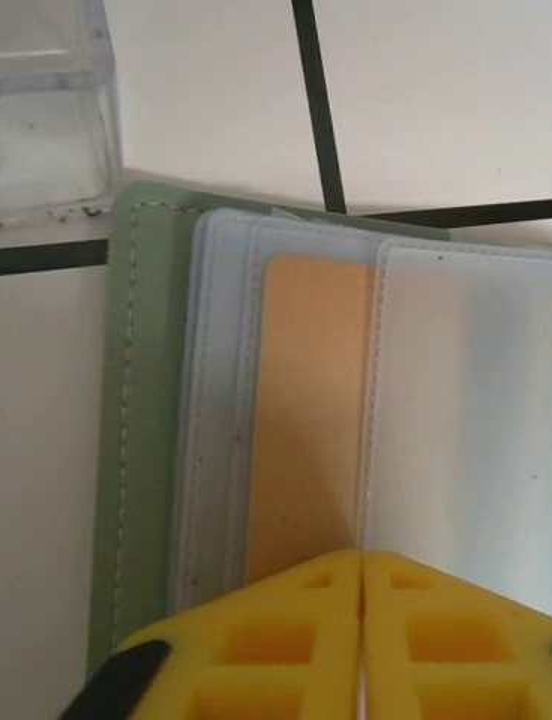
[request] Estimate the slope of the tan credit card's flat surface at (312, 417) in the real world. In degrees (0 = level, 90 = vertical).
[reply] 2°.
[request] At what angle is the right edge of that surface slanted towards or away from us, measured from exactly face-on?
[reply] 17° away.
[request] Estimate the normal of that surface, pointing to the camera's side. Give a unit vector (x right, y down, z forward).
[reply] [0.24, 0.02, -0.97]
